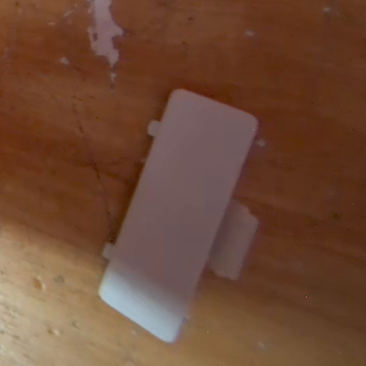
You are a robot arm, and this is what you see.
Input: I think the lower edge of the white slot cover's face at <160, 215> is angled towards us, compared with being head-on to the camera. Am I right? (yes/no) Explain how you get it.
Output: Normal (right, down, forward): x=0.09, y=0.20, z=-0.97
Result: no
